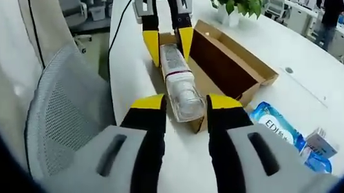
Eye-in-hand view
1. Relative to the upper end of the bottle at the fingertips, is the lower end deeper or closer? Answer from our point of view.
Closer.
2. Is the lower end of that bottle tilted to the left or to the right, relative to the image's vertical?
Right.
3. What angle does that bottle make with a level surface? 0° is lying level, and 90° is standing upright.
4 degrees.
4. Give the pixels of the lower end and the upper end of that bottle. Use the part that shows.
(193,120) and (166,44)
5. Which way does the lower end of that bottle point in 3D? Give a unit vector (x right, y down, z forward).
(0.18, 0.74, -0.65)
